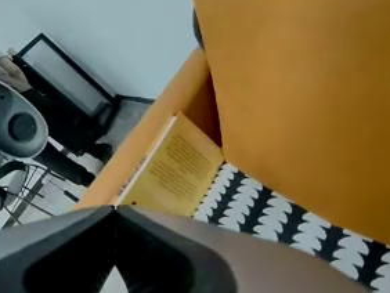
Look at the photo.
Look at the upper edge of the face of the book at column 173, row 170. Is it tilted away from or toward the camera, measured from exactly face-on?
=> toward
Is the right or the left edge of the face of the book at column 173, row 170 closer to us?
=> left
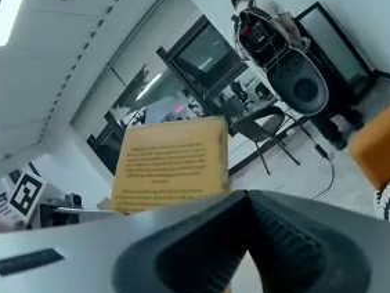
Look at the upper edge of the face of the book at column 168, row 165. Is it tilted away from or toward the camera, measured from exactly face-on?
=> away
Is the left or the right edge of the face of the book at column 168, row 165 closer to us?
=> right
